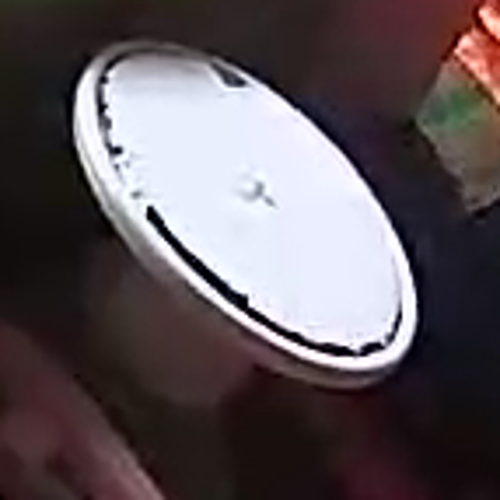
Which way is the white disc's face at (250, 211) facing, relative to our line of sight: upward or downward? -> Up.
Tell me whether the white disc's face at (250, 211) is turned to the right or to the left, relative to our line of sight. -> Right.
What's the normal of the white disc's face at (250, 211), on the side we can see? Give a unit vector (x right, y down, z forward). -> x=0.57, y=-0.66, z=-0.49
